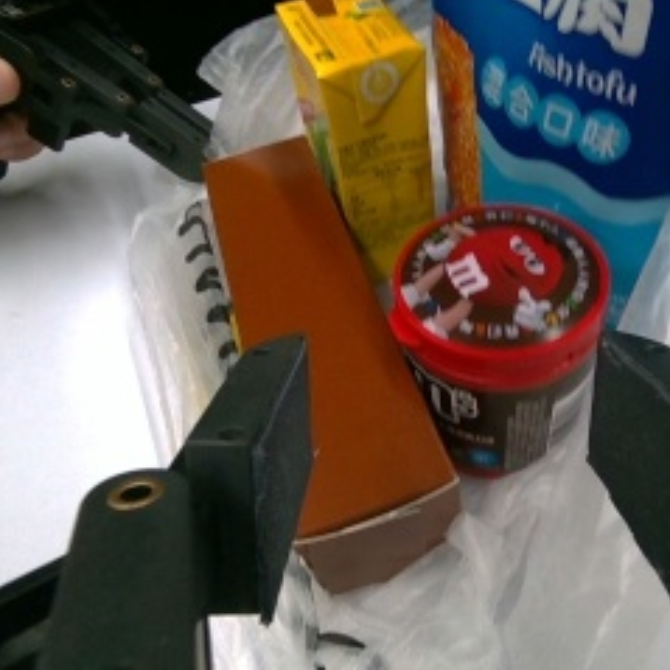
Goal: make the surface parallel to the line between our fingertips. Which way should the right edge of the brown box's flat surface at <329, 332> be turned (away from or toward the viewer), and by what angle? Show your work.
Normal (right, down, forward): x=-0.19, y=-0.63, z=-0.76
Line between the fingertips: x=1.00, y=0.01, z=-0.10
Result: turn it 7 degrees away from the viewer

